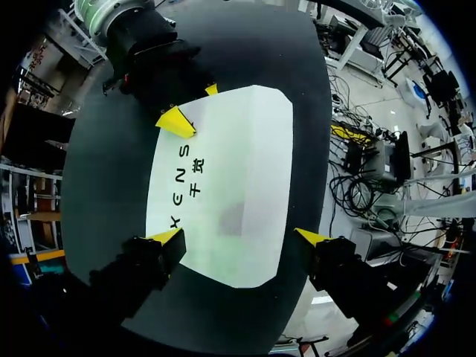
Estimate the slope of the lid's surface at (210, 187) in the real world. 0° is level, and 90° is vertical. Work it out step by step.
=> Normal (right, down, forward): [-0.48, -0.11, -0.87]
Up: [-0.07, -0.09, -0.99]
Result: 25°.
